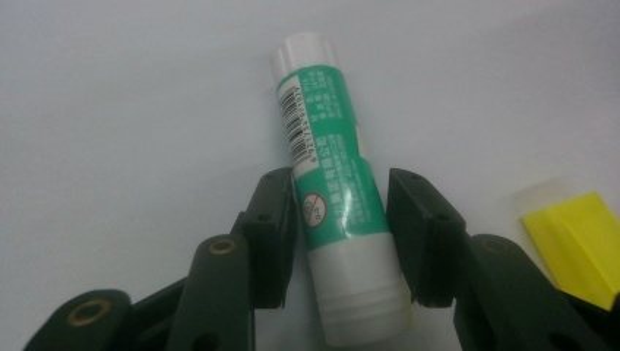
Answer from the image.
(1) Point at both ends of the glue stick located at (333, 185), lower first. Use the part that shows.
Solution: (370, 342) and (298, 34)
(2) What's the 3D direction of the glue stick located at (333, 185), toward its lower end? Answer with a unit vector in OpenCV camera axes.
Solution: [0.20, 0.94, -0.27]
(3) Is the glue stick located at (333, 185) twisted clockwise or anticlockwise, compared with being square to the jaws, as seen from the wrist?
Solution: Anticlockwise
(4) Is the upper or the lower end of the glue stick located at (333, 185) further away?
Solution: Upper
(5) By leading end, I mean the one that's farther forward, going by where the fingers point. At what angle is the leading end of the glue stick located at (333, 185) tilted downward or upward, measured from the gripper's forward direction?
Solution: Up by 56 degrees
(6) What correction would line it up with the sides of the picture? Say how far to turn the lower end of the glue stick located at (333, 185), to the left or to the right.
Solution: Turn it left by 13 degrees
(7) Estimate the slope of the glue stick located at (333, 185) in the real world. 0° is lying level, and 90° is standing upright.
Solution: 3 degrees
